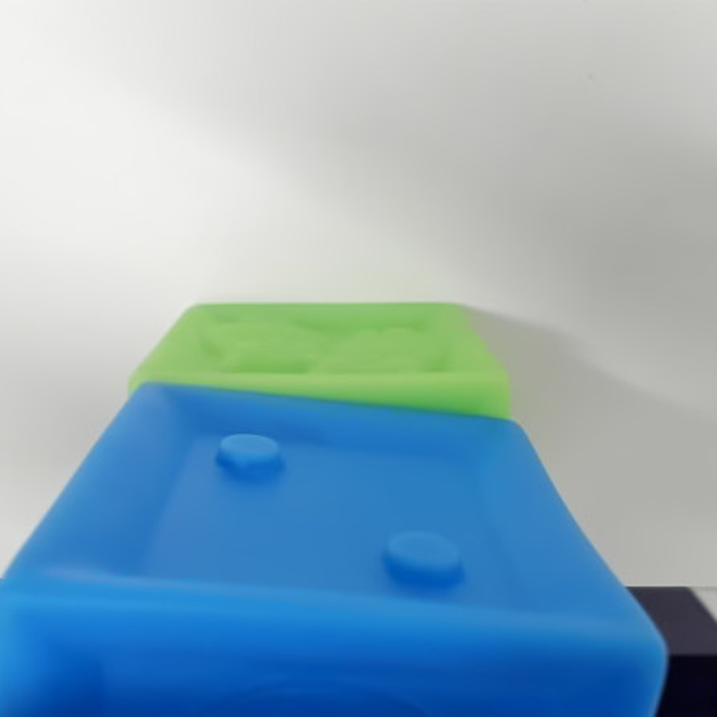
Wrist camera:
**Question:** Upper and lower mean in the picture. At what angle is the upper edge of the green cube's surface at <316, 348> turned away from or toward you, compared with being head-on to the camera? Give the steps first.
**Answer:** Normal (right, down, forward): [0.04, -0.96, -0.28]
Result: 75 degrees away

